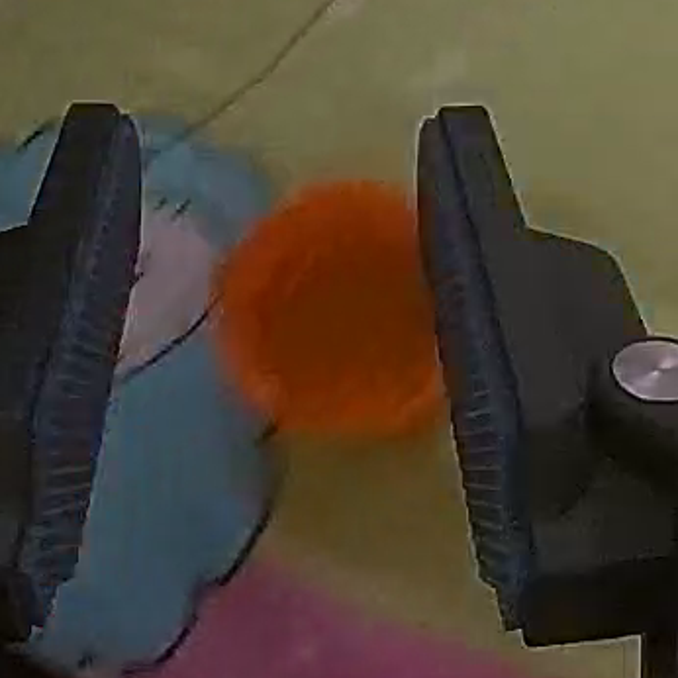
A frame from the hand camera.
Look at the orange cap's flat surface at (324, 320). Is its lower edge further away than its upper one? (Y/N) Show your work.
Normal (right, down, forward): [-0.12, -0.14, -0.98]
Result: N
